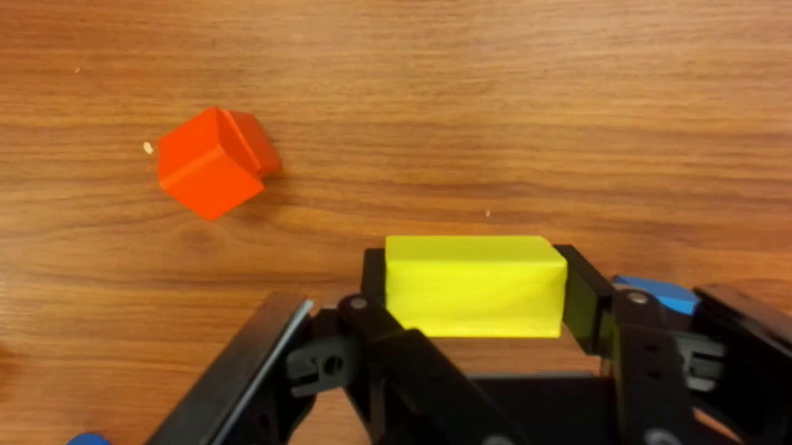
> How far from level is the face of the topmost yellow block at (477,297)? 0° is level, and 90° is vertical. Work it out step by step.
Normal (right, down, forward): (-0.01, 0.23, -0.97)
Up: (-0.08, 0.17, -0.98)
Result: 5°
